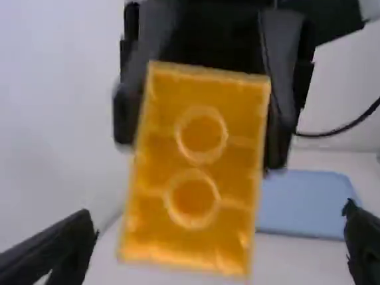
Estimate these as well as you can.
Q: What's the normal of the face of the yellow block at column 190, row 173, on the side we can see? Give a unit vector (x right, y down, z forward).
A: [-0.11, -0.02, -0.99]
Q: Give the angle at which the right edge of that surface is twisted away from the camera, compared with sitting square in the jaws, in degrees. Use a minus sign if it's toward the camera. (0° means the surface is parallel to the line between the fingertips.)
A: 0
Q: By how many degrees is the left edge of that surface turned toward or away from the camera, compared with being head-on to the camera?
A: away from the camera by 6°
